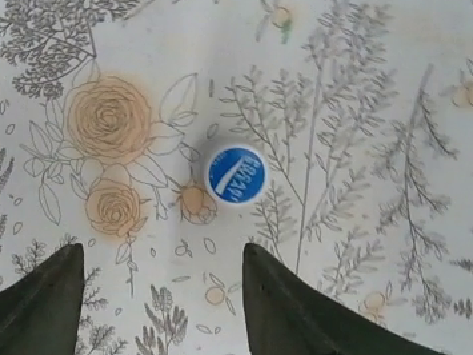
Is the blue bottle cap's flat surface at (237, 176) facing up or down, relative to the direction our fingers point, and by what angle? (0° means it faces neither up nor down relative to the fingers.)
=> 38 degrees up.
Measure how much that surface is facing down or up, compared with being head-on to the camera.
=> 11 degrees down.
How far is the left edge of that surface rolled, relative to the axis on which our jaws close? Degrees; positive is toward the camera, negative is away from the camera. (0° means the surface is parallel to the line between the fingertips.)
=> -3
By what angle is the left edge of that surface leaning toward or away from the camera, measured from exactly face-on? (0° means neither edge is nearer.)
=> 4 degrees toward.
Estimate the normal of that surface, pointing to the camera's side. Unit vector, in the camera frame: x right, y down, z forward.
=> x=0.07, y=0.19, z=-0.98
